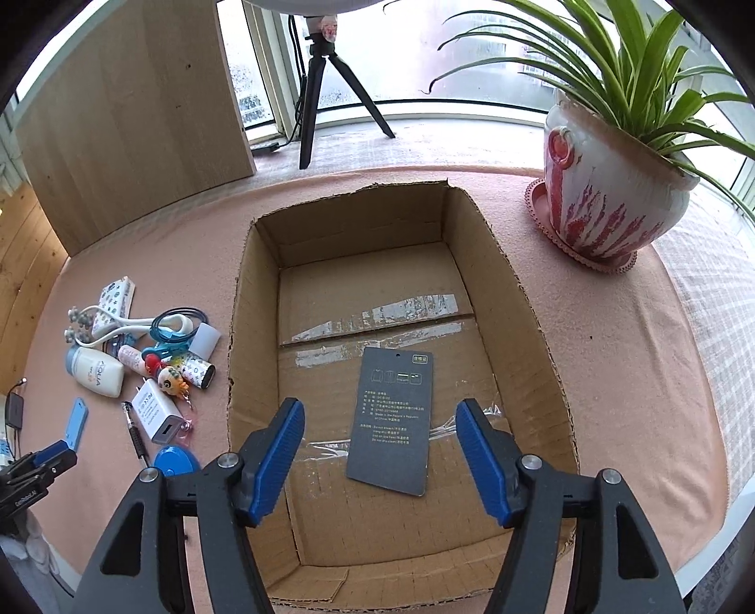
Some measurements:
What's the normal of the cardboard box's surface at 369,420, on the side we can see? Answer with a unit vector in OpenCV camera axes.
(-0.08, -0.53, -0.85)
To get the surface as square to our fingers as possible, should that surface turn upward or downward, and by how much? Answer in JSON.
{"turn": "down", "degrees": 43}
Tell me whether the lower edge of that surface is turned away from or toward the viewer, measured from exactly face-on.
toward
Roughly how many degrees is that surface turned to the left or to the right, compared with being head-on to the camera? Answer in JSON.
{"direction": "left", "degrees": 6}
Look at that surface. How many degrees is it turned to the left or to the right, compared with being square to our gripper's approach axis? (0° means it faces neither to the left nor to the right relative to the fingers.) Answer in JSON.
{"direction": "left", "degrees": 6}
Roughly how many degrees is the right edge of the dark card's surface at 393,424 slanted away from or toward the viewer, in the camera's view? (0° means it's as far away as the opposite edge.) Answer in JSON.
{"direction": "toward", "degrees": 2}
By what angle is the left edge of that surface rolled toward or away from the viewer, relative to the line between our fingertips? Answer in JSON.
{"direction": "away", "degrees": 5}
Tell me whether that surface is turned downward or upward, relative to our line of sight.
up
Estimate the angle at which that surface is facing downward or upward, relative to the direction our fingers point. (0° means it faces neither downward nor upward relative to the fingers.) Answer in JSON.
{"direction": "up", "degrees": 45}
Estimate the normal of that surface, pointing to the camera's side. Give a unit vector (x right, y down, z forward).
(-0.09, -0.56, -0.82)
